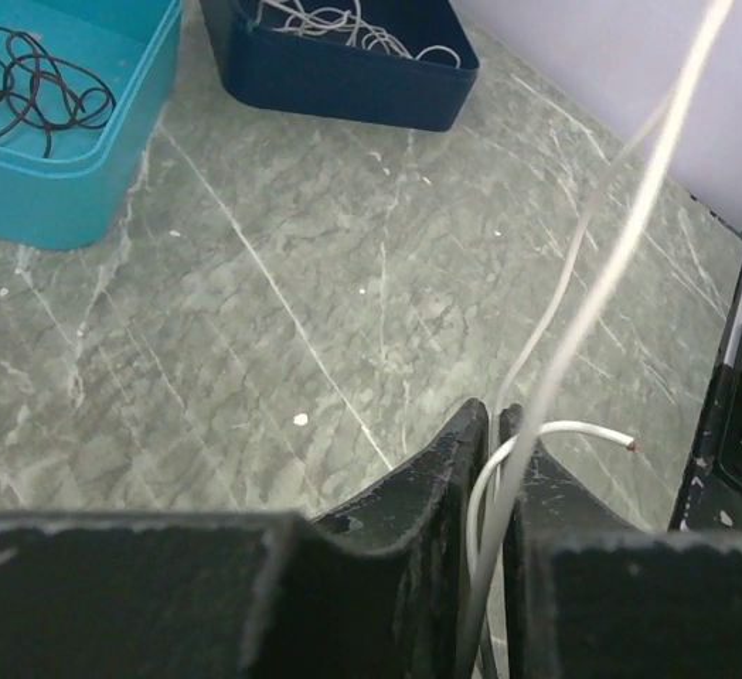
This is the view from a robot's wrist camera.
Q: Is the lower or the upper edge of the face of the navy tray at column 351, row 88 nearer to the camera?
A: Upper
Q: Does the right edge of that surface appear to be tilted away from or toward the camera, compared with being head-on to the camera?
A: Away
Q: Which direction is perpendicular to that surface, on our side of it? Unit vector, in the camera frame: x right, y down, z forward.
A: [0.28, 0.82, -0.49]
